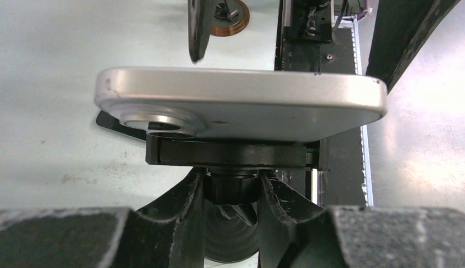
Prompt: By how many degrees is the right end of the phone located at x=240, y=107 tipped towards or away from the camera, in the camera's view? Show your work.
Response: Ends: right x=386, y=113; left x=94, y=102
Axis, left to right (right, down, forward): x=1.00, y=0.03, z=0.02
Result: 4 degrees away from the camera

